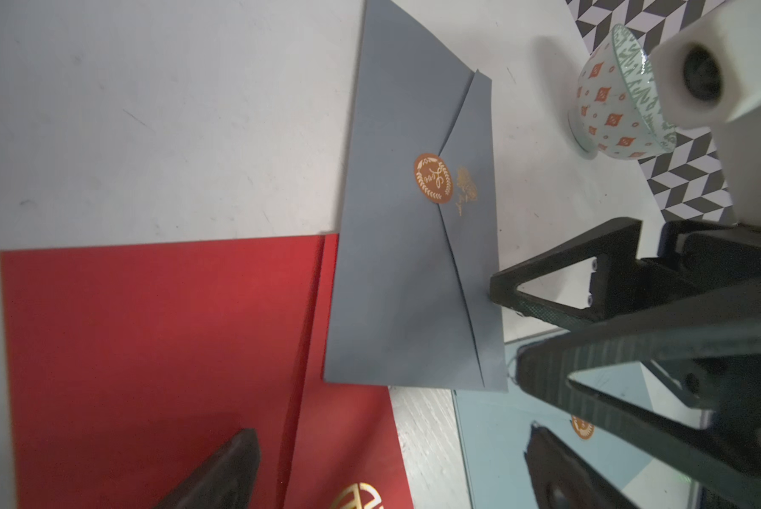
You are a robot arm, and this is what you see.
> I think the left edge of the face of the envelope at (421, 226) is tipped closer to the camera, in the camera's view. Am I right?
yes
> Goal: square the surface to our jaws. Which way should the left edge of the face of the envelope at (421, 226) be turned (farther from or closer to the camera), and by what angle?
turn it 29° farther from the camera
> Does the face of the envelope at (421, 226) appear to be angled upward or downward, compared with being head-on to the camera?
up
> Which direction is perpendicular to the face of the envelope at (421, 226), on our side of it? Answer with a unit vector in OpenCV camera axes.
(0.49, -0.27, -0.83)
